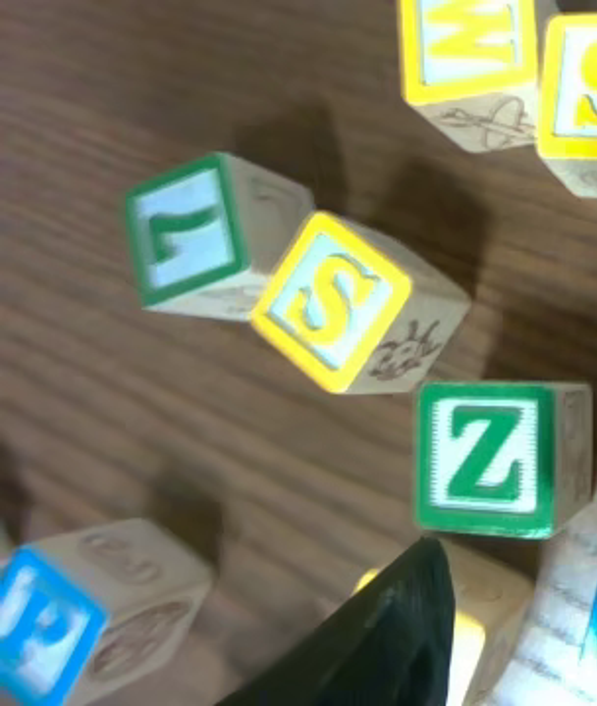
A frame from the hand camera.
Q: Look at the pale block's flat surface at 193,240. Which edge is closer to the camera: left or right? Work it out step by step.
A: Normal (right, down, forward): [-0.62, -0.05, -0.78]
Result: the right edge
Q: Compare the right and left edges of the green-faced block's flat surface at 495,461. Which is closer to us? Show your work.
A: Normal (right, down, forward): [-0.62, -0.05, -0.78]
Result: the right edge
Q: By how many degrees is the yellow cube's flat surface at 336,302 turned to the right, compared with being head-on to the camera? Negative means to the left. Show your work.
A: Normal (right, down, forward): [-0.63, -0.04, -0.77]
Result: -36
